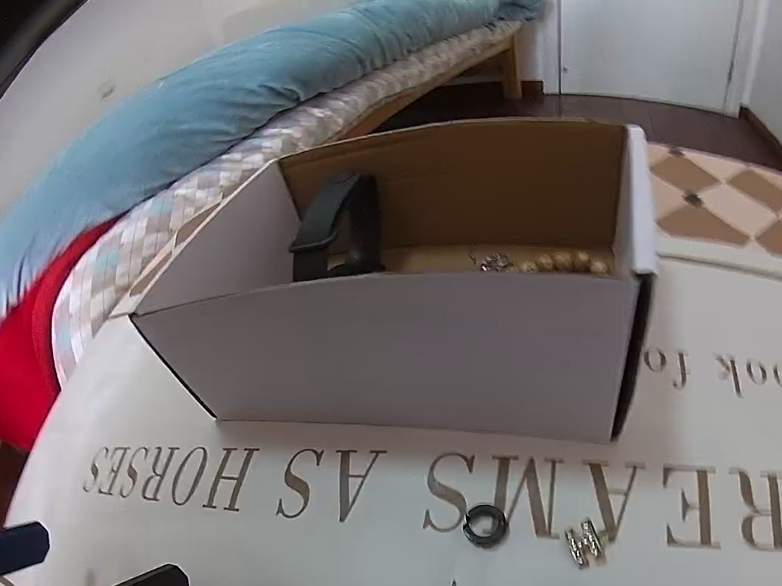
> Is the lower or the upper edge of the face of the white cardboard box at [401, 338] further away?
lower
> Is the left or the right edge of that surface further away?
left
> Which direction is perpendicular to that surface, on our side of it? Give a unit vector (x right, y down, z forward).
(-0.31, 0.65, -0.69)
